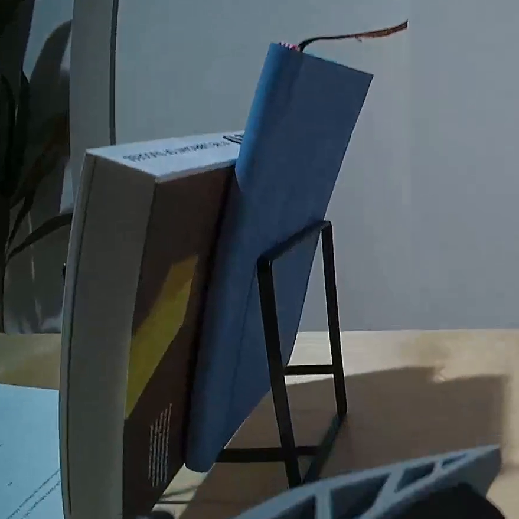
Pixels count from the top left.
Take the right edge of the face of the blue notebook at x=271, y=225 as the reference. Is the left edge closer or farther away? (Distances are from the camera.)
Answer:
closer
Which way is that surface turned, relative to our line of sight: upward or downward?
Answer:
down
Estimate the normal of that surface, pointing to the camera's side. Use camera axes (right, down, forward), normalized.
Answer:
x=0.90, y=0.31, z=-0.29
